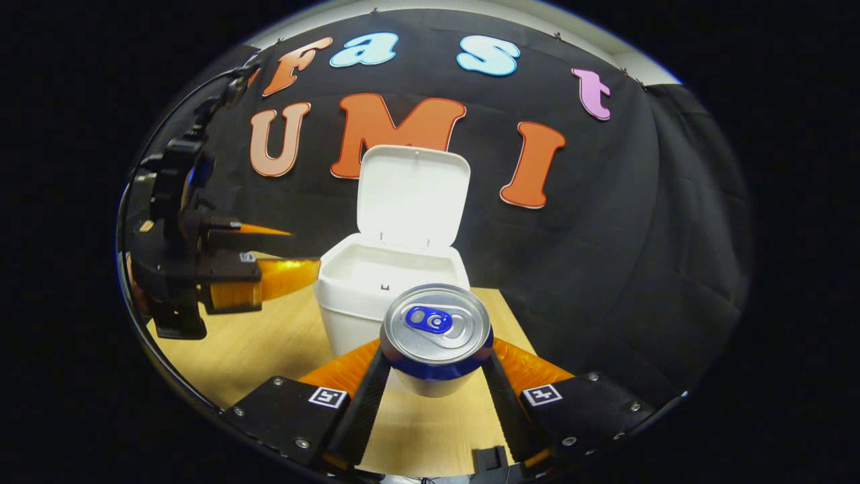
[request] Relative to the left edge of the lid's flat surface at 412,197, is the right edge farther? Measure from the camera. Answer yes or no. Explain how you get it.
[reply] Normal (right, down, forward): [-0.08, 0.39, -0.92]
Result: no
